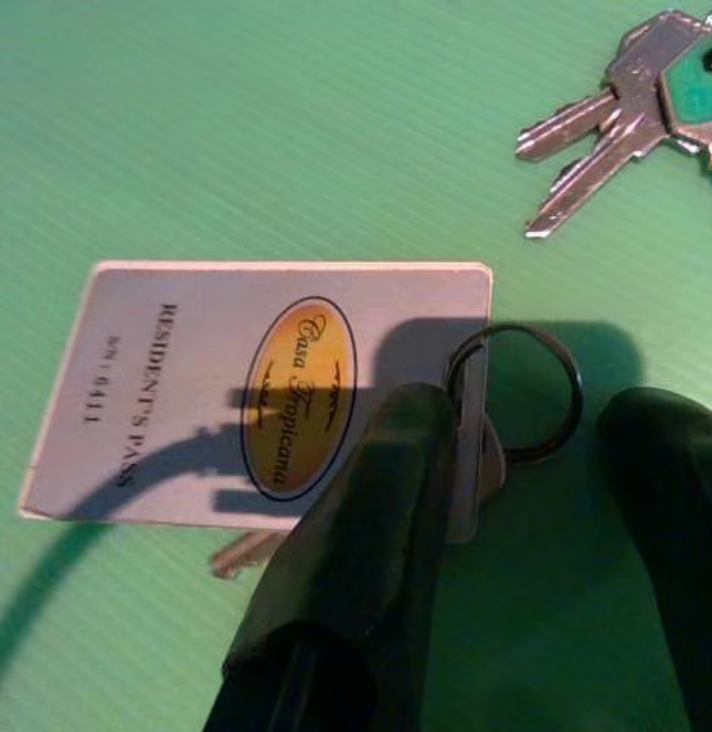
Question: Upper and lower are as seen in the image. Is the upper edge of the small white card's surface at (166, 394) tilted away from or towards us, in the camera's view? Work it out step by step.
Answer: Normal (right, down, forward): [-0.27, -0.38, -0.88]
Result: away

